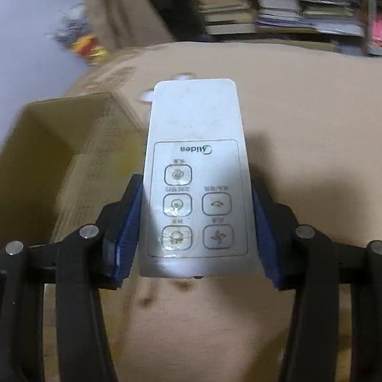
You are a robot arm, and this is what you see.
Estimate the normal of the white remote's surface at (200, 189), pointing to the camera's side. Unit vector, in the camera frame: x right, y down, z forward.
(-0.06, -0.32, -0.95)

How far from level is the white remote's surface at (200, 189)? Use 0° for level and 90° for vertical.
18°.

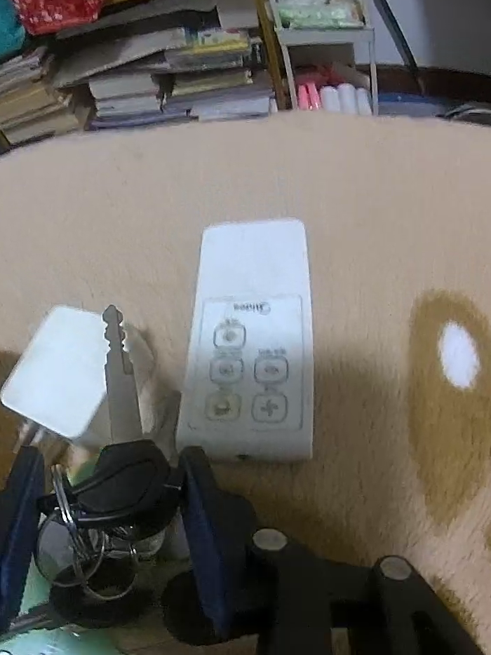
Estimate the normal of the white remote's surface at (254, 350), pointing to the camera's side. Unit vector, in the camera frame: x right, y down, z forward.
(-0.10, -0.53, -0.84)

